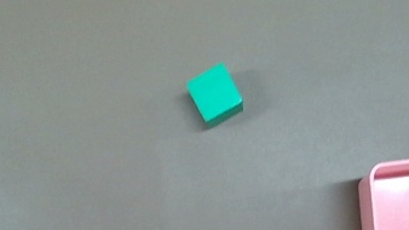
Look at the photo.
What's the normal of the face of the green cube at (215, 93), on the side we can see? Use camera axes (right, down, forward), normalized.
(-0.13, -0.09, -0.99)
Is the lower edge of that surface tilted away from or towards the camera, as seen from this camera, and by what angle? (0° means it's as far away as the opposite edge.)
8 degrees towards.
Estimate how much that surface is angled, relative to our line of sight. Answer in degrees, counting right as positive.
-6
